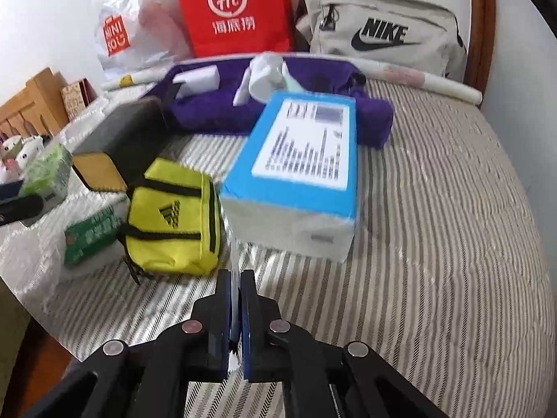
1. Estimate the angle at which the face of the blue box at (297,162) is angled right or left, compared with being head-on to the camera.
0°
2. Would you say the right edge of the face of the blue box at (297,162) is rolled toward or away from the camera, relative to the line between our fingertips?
Toward
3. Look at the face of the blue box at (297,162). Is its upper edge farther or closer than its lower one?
Farther
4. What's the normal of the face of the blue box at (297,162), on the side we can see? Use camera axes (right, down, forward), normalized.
x=-0.05, y=-0.62, z=-0.78
